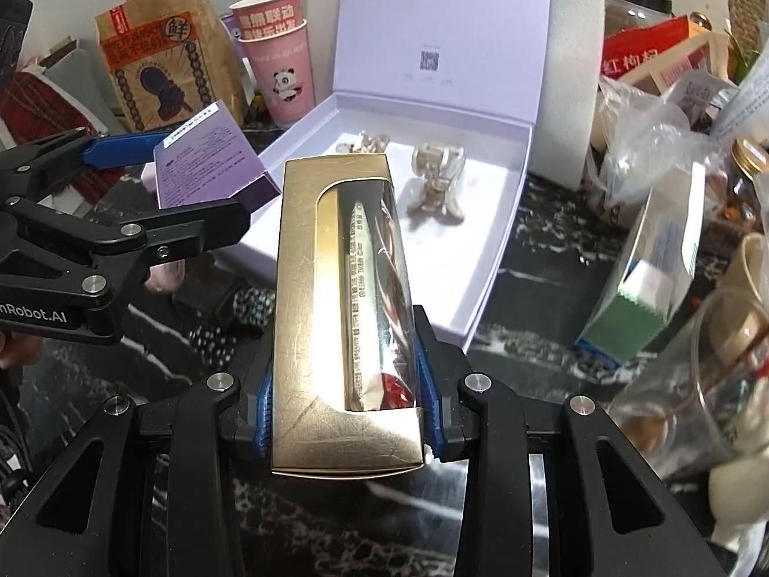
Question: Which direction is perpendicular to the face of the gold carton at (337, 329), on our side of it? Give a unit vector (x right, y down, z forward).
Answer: x=0.02, y=-0.42, z=-0.91

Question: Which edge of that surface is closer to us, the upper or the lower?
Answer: the lower edge

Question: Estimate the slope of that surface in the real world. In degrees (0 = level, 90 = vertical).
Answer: 9 deg

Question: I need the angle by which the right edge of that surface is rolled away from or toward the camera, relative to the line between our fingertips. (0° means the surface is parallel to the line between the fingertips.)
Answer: 4 deg toward the camera

